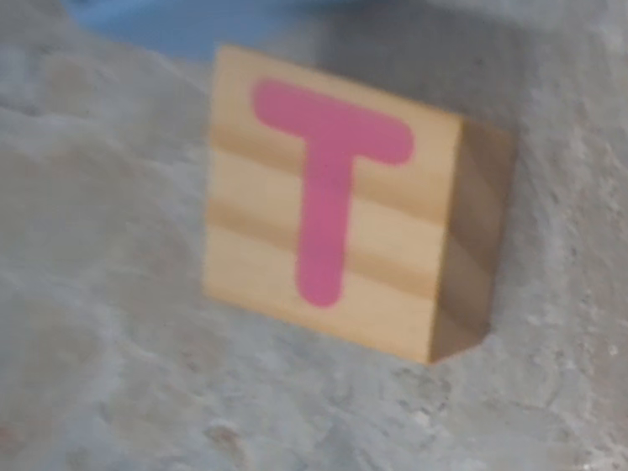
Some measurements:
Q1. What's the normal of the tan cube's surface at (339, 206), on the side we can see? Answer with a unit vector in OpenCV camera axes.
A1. [-0.66, 0.05, -0.75]

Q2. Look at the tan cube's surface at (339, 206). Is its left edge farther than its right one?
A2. Yes

